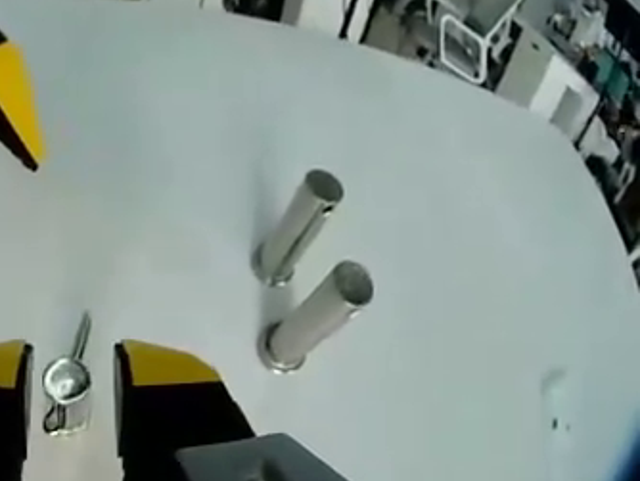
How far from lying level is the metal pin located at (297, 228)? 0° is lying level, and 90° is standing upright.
89°
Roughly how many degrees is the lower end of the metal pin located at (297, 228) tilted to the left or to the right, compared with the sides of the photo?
Left by 33°
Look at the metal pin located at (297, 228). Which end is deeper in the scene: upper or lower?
Lower
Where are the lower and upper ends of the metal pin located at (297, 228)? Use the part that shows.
(261, 280) and (330, 173)
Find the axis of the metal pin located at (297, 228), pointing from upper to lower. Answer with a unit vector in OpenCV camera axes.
x=-0.46, y=0.59, z=0.66
